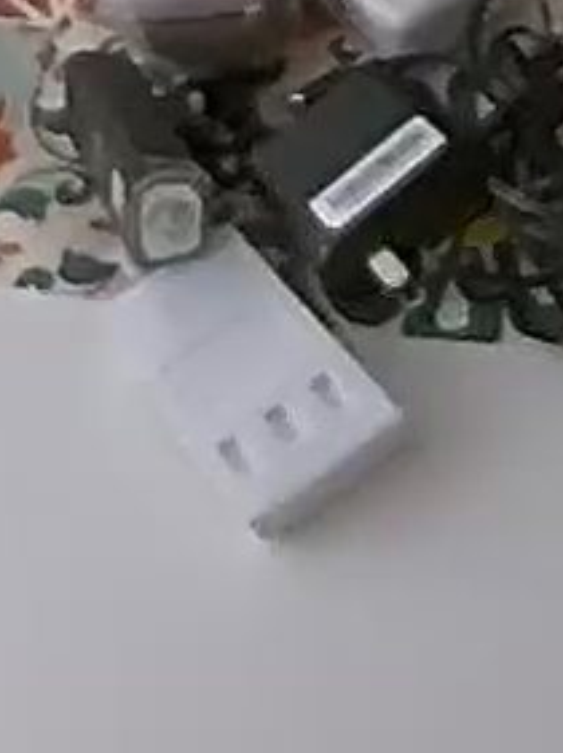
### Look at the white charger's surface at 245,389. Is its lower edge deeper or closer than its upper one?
Closer

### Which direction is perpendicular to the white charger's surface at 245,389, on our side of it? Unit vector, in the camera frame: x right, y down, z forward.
(-0.24, -0.41, -0.88)

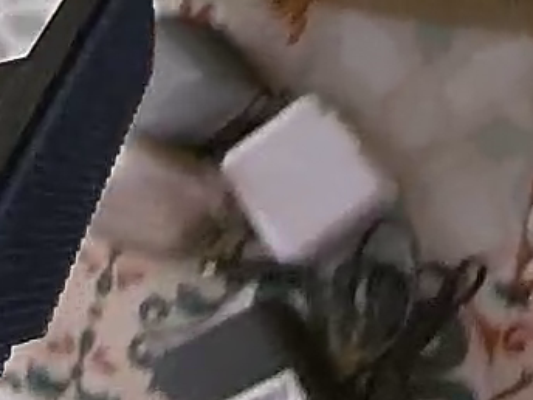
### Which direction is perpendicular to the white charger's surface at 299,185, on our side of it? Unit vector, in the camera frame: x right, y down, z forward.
(-0.27, -0.15, -0.95)

